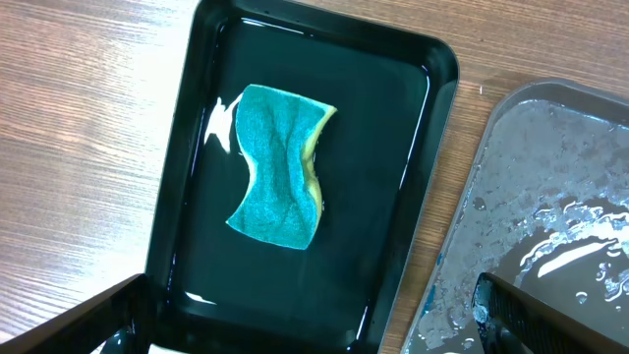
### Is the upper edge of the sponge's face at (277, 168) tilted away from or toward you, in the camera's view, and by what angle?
toward by 6°

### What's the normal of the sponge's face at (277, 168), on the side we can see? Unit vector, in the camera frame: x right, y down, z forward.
(-0.02, 0.13, -0.99)

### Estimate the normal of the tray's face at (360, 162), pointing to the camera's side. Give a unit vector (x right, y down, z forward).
(-0.01, 0.11, -0.99)

